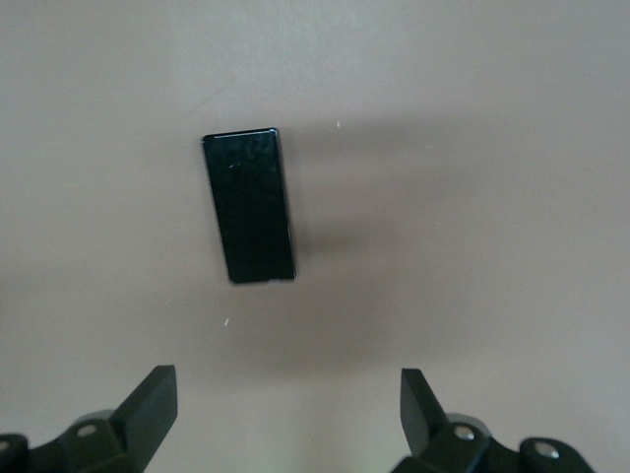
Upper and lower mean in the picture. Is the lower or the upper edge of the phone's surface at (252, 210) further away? The lower edge.
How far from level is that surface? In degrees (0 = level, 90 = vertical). 1 deg.
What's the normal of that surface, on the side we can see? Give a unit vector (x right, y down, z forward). x=0.00, y=0.38, z=-0.92
